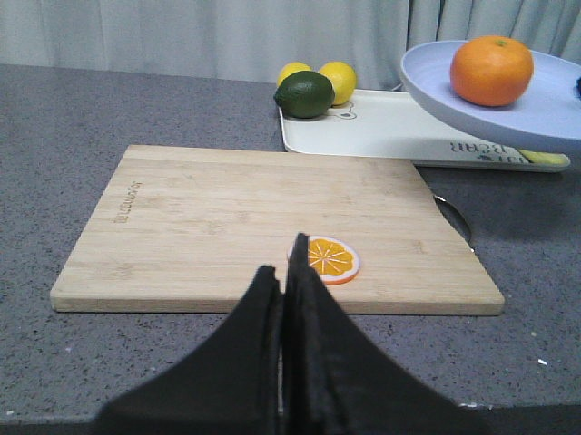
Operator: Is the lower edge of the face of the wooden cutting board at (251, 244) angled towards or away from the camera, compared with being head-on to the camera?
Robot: Towards the camera.
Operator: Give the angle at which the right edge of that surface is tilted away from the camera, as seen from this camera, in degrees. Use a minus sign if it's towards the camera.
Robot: 4
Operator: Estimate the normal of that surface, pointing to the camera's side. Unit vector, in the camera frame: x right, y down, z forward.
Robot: (0.09, -0.82, -0.56)
